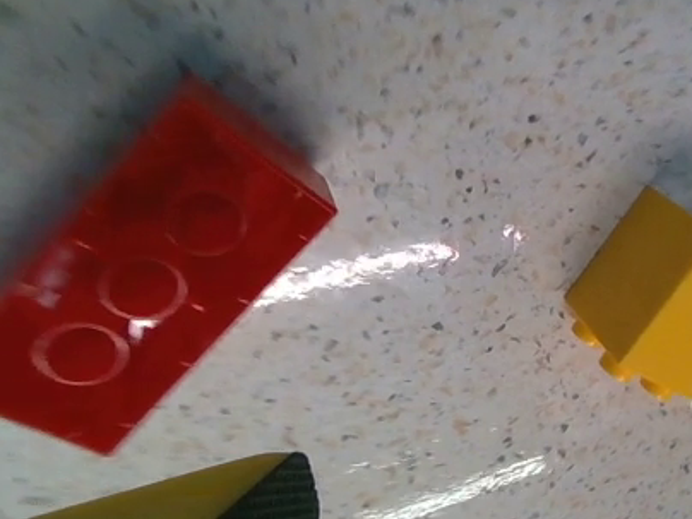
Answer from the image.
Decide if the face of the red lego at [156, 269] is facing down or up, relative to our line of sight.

down

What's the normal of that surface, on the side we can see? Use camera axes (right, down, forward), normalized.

x=0.11, y=0.41, z=-0.91

